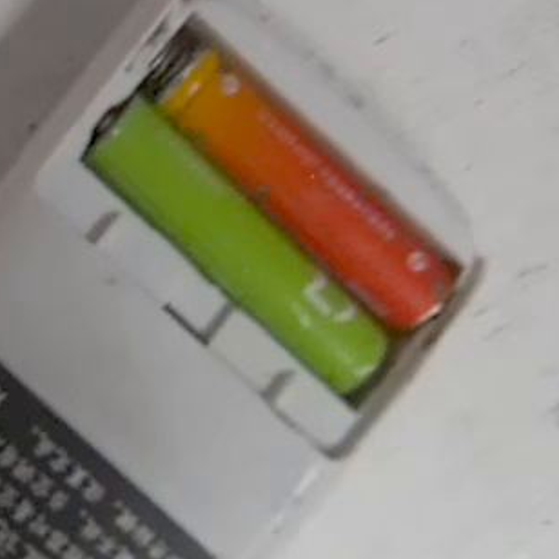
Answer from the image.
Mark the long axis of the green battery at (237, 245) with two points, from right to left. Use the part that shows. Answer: (372, 376) and (108, 120)
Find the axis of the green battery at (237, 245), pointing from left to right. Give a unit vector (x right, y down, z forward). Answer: x=0.71, y=0.66, z=0.24
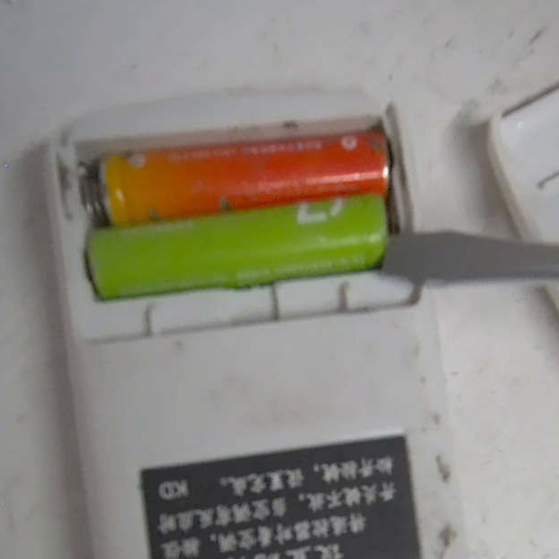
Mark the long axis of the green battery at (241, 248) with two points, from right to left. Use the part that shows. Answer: (387, 231) and (87, 267)
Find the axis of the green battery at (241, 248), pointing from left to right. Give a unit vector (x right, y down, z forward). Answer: x=0.99, y=-0.13, z=0.08
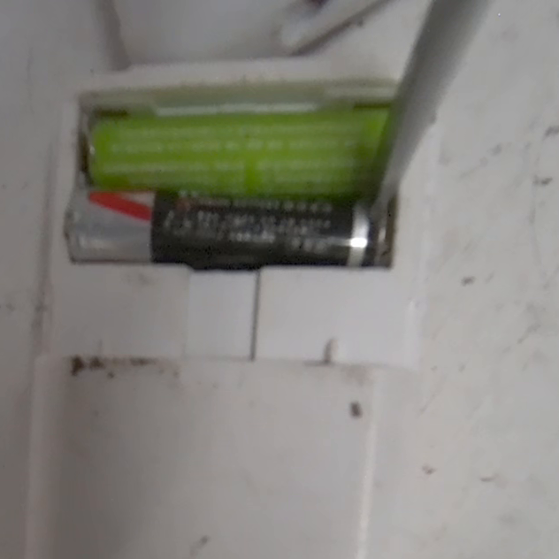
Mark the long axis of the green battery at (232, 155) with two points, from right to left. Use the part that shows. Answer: (381, 156) and (86, 154)
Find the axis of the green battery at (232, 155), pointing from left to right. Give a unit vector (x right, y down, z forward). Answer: x=0.99, y=0.07, z=-0.10
